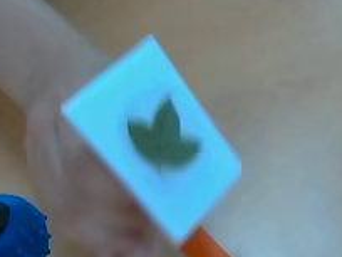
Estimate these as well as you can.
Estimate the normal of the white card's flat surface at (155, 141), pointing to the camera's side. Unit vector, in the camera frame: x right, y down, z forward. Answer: (0.59, -0.09, -0.81)
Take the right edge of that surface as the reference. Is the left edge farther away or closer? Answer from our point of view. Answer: Closer.
